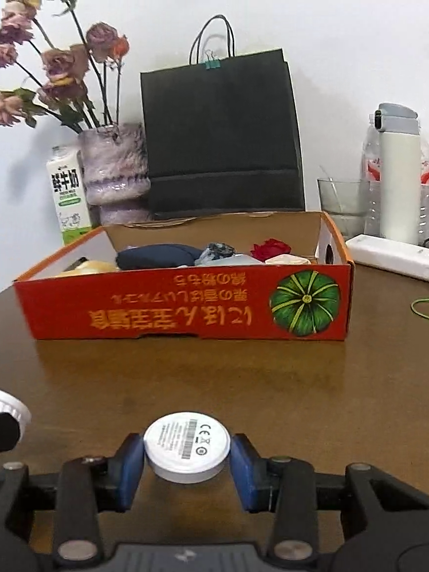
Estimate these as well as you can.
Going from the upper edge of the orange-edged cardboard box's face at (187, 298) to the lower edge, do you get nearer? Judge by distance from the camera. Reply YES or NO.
NO
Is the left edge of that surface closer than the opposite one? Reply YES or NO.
NO
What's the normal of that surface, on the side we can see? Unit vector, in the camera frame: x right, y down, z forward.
x=-0.17, y=0.42, z=-0.89
